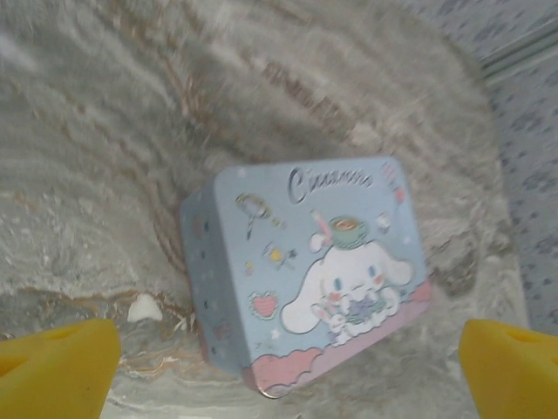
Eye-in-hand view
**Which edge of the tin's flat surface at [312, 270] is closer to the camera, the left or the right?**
Left.

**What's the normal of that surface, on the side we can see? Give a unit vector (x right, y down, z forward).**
[0.54, -0.21, -0.82]

